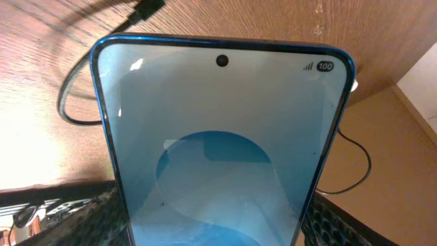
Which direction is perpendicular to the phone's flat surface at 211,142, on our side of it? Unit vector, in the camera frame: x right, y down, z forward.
(0.00, 0.43, -0.90)
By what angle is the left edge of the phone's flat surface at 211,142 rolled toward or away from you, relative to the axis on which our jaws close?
0 degrees
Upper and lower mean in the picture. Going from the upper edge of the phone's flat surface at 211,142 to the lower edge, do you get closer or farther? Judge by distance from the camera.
farther
